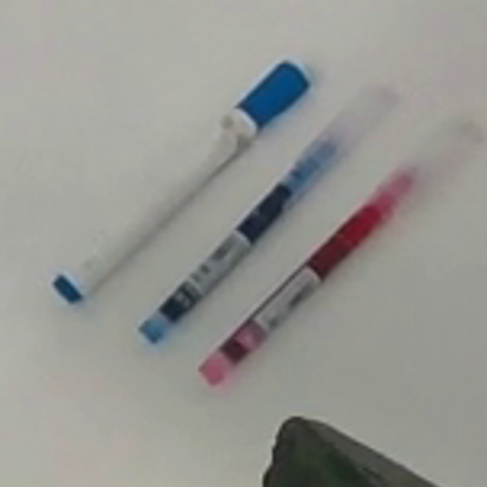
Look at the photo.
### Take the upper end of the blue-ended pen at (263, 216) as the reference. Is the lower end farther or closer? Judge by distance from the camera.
Closer

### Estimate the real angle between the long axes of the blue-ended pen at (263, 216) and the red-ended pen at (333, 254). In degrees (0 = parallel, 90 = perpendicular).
3°

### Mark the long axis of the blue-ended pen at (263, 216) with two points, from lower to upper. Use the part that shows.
(147, 339) and (387, 86)

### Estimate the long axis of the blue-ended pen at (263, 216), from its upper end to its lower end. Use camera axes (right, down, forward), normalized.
(-0.64, 0.69, -0.34)

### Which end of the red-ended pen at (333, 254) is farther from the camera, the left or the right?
Right

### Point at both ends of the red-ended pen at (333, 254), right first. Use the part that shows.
(470, 121) and (205, 378)

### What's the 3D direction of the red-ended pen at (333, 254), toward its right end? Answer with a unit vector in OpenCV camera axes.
(0.68, -0.66, 0.31)

